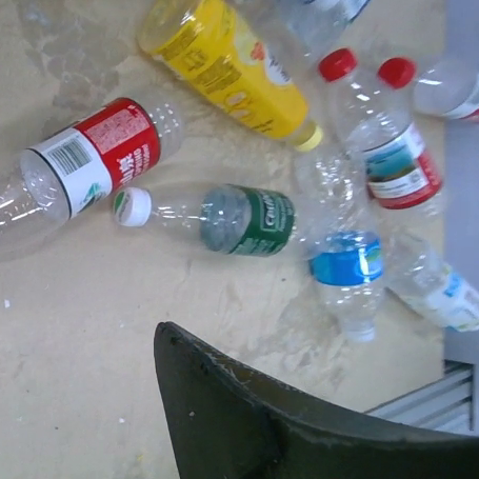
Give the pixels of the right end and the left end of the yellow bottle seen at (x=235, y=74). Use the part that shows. (x=319, y=142) and (x=152, y=8)
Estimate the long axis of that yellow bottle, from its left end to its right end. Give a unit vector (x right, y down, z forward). x=0.58, y=0.33, z=0.75
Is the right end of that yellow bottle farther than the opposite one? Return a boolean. True
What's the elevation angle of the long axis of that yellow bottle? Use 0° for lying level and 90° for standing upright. 5°.
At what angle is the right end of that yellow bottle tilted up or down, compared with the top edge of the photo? 39° down.
